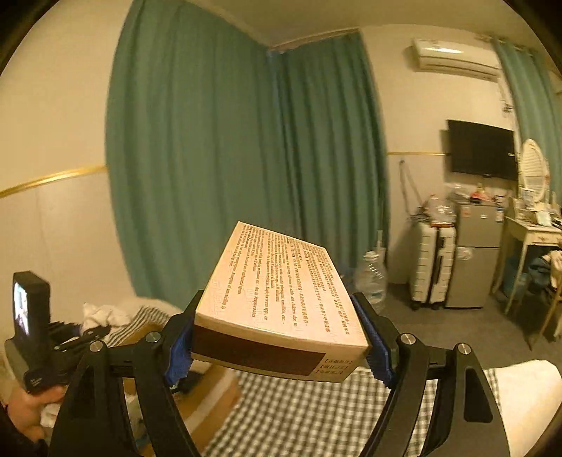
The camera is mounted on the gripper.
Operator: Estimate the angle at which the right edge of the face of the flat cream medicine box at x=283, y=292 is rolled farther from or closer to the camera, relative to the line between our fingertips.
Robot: farther by 16°
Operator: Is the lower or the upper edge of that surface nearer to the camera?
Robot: lower
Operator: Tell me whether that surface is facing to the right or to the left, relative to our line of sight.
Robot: right
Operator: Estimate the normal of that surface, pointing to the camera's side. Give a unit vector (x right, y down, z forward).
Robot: x=0.27, y=-0.91, z=-0.31
